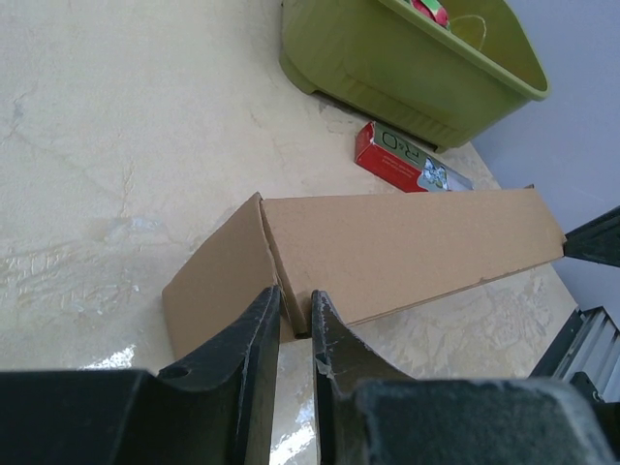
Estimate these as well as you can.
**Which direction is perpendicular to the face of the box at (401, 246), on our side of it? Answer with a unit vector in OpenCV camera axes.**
x=0.49, y=-0.43, z=-0.76

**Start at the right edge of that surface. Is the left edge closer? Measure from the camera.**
yes

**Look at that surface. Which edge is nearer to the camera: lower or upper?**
the lower edge

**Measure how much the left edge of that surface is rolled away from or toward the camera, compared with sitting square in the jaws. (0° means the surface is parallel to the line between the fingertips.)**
29 deg toward the camera

